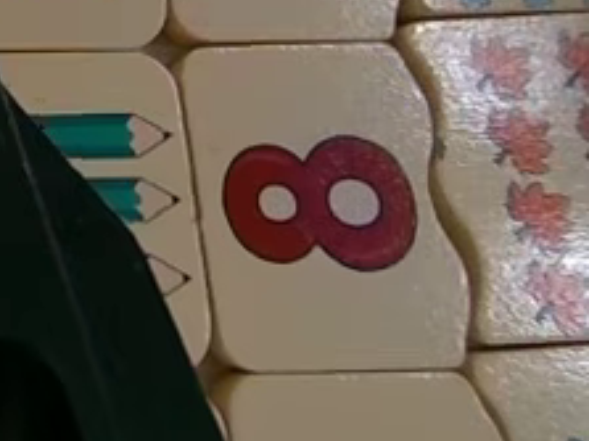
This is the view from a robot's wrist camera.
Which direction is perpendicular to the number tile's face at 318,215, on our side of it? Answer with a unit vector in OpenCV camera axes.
[0.44, -0.08, -0.90]
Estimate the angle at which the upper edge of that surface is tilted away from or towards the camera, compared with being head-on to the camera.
Away from the camera by 6°
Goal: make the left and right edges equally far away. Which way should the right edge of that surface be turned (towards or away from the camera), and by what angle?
Turn it towards the camera by 27°
